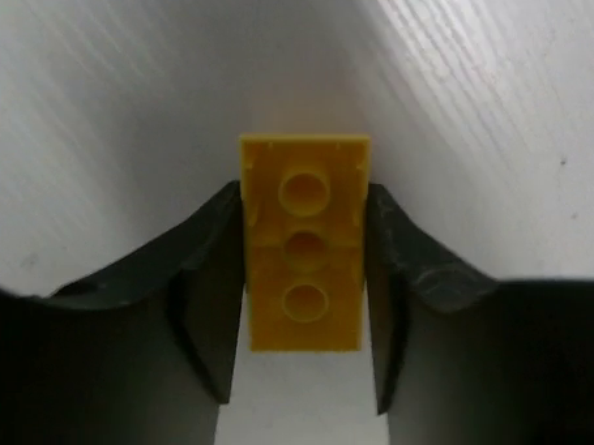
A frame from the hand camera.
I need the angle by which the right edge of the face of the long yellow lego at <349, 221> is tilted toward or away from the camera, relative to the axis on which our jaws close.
Away by 4 deg.
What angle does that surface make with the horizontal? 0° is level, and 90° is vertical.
8 deg.
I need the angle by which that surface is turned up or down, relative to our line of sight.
Down by 20 deg.
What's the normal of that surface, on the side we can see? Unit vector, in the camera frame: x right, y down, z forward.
[0.00, 0.35, -0.94]
